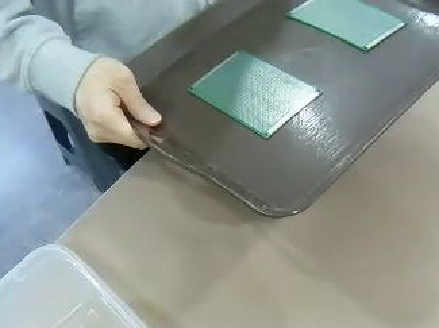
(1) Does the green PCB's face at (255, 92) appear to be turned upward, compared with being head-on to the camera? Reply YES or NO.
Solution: YES
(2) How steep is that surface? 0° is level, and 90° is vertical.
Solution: 6 deg.
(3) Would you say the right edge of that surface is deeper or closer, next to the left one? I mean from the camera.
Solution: Closer.
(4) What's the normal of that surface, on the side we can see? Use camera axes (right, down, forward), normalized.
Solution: x=-0.25, y=-0.59, z=-0.77
